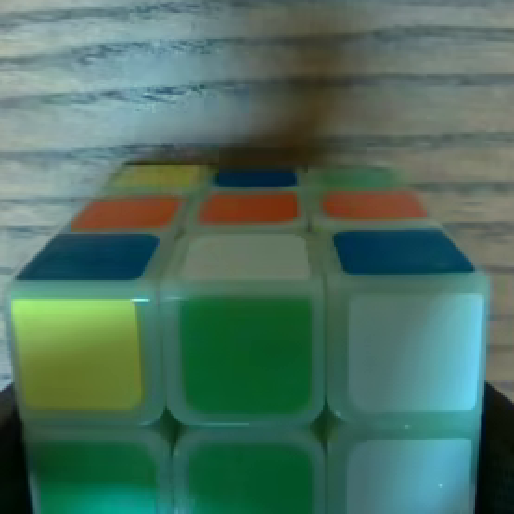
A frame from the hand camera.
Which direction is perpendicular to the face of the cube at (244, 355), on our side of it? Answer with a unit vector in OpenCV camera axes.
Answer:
x=0.00, y=0.33, z=-0.94
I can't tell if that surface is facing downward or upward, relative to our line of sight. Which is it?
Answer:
Down.
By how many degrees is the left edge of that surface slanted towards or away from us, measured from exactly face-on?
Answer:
Away by 1 degree.
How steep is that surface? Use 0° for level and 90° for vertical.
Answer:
2 degrees.
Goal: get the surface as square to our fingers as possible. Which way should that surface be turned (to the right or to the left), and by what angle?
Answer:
Turn it right by 1 degree.
